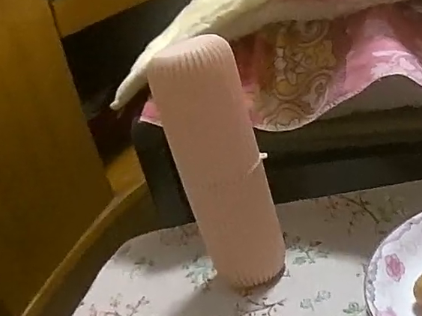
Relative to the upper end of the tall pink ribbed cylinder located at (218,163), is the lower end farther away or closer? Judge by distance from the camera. Farther away
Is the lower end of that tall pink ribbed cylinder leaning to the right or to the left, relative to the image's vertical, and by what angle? 17° right
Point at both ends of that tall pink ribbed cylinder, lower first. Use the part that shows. (258,287) and (183,40)
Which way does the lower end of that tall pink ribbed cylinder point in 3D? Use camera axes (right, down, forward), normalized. (0.29, 0.88, 0.37)
